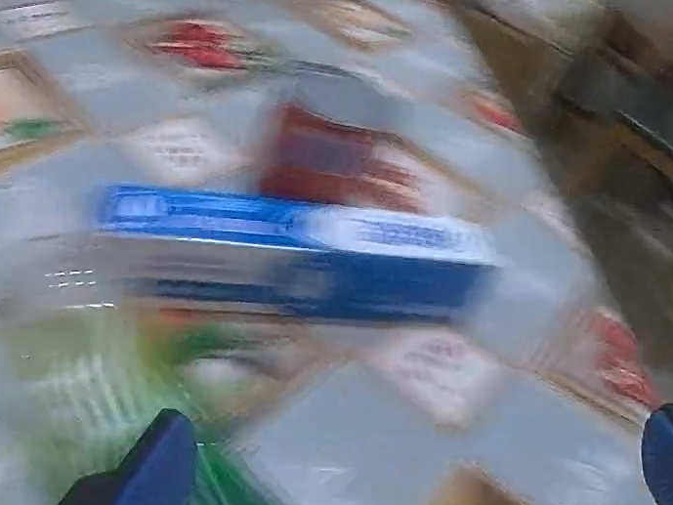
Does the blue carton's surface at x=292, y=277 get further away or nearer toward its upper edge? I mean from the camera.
nearer
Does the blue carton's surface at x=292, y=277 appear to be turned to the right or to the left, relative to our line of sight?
right
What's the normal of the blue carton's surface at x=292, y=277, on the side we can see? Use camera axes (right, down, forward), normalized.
(0.21, 0.65, -0.73)
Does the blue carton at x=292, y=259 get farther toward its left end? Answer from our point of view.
nope
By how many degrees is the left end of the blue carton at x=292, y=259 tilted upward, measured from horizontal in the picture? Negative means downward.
7
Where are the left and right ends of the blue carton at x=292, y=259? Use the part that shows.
x=93, y=235 and x=492, y=282
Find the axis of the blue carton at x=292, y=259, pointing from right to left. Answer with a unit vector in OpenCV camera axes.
(-0.93, -0.11, -0.34)
